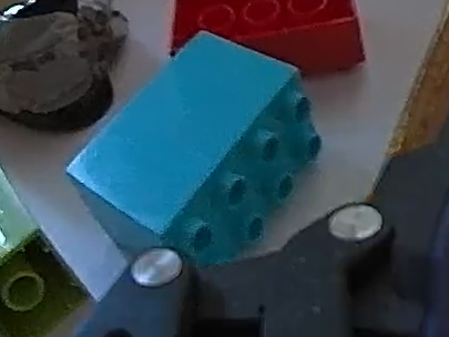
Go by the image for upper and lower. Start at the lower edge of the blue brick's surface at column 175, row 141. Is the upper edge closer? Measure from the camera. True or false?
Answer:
false
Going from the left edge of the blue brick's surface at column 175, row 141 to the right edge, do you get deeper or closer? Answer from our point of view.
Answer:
closer
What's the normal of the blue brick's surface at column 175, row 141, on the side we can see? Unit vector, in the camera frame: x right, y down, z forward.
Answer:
(-0.28, -0.61, -0.74)
